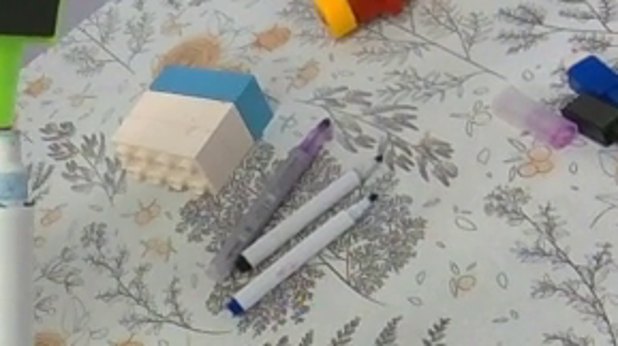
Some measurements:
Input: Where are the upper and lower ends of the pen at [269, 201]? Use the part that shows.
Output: [330, 120] and [211, 277]
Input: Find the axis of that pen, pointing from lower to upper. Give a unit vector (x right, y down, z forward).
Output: [0.53, -0.73, 0.43]
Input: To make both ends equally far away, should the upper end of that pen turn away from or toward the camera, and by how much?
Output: Turn it 23 deg toward the camera.
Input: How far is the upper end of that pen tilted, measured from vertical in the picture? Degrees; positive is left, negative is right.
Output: -37
